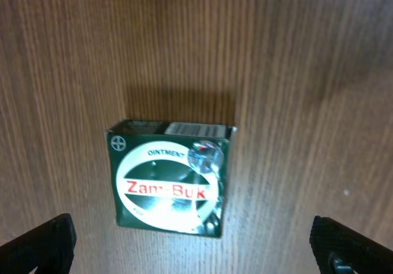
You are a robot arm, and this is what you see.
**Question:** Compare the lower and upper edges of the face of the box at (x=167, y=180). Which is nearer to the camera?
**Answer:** Upper.

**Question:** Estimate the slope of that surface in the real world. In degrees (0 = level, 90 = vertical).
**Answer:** 2°.

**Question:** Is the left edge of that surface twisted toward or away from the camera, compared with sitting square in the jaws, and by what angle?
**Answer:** 7° away.

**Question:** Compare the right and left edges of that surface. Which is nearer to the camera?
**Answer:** Right.

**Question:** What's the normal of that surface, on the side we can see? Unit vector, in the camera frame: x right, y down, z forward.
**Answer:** (-0.15, 0.33, -0.93)

